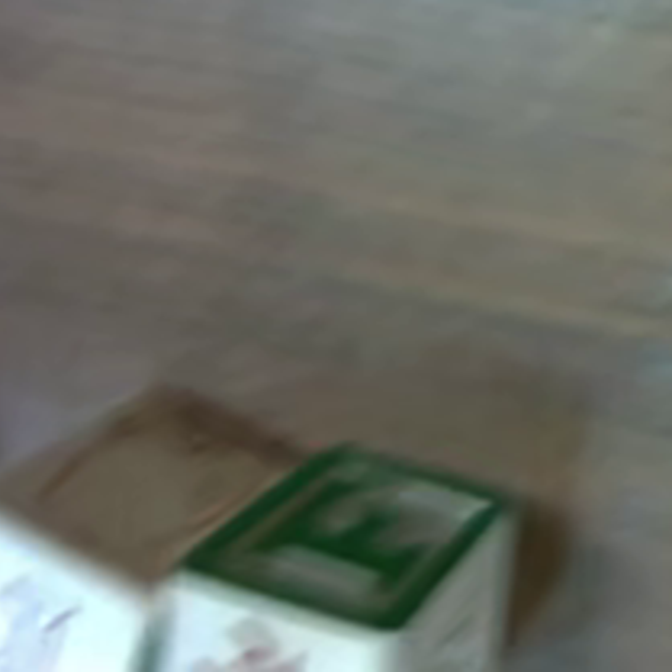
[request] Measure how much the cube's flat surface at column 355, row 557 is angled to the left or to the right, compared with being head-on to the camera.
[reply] 2 degrees right
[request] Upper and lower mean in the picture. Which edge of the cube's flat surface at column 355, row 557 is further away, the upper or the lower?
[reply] upper
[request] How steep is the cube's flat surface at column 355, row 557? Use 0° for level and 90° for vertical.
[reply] 85 degrees
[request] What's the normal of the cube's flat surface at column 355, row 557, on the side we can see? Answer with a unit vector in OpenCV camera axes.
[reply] x=0.05, y=-0.82, z=-0.57
